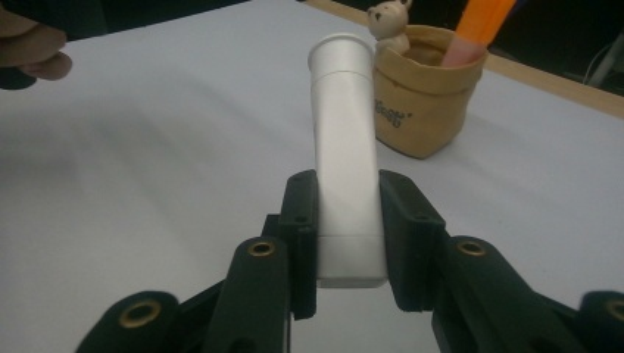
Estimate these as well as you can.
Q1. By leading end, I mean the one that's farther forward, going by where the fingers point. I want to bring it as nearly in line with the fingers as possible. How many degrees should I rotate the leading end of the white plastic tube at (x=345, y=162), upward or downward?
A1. turn it 48° downward

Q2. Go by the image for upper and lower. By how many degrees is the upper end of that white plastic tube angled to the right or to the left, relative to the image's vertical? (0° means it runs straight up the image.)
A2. 2° to the left

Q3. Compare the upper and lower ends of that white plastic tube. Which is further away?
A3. the upper end

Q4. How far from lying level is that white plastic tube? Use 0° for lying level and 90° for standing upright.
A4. 22°

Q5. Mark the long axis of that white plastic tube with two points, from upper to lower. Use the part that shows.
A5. (x=341, y=33) and (x=348, y=287)

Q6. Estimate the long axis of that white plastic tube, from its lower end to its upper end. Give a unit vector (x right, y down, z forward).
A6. x=0.02, y=-0.91, z=0.41

